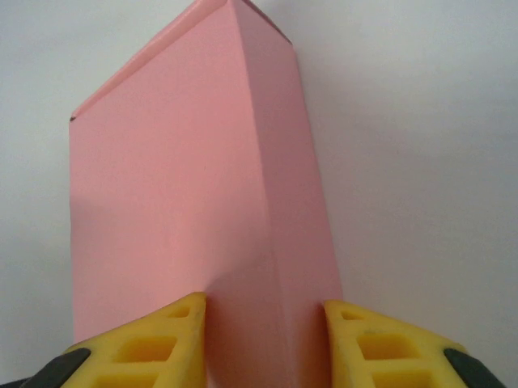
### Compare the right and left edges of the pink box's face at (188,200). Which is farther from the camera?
the left edge

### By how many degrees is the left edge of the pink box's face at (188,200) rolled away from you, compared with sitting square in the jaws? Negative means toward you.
35

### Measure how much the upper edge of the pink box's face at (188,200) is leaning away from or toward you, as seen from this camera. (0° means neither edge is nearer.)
6 deg away from me

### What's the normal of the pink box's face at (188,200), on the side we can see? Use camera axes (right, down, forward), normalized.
(-0.58, -0.08, -0.81)

